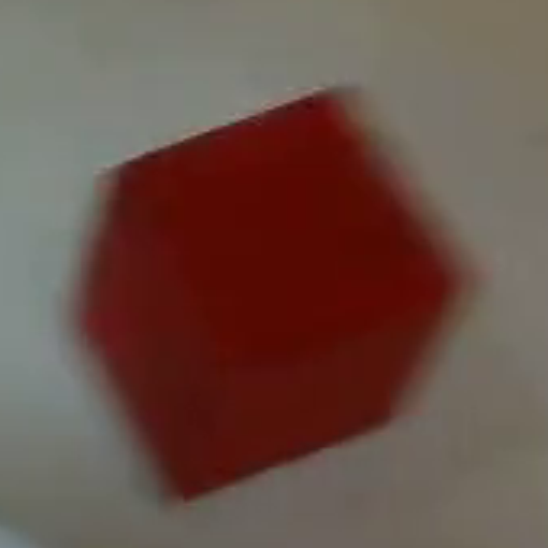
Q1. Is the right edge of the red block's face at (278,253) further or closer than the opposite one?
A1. further

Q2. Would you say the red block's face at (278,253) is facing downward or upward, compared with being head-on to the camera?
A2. up

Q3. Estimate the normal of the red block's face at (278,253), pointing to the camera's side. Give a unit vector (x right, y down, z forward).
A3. [0.18, -0.46, -0.87]

